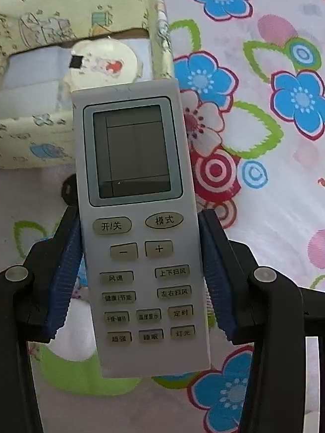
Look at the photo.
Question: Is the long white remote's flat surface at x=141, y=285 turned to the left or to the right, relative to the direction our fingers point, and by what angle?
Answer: 5° left

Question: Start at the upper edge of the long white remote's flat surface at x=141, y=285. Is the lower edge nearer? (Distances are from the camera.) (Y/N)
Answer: N

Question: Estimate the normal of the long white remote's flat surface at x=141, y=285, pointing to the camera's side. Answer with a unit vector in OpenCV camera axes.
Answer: (0.00, 0.10, -0.99)

